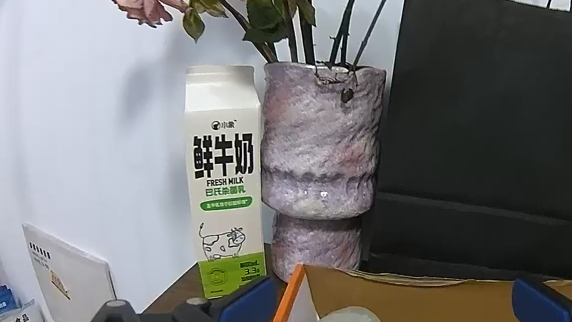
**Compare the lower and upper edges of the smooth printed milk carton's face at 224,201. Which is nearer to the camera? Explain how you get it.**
Normal (right, down, forward): [0.25, 0.24, -0.94]
Result: Upper

